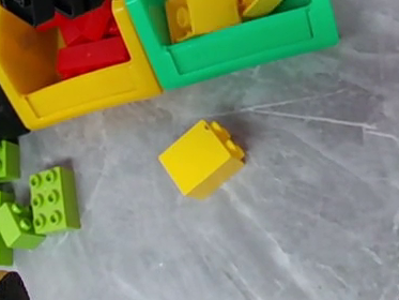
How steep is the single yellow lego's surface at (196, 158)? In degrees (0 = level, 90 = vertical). 1°
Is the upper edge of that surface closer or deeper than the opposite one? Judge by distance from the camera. Deeper
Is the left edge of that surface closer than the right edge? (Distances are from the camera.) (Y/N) N
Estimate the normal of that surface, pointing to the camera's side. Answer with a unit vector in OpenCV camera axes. [-0.37, -0.21, -0.90]
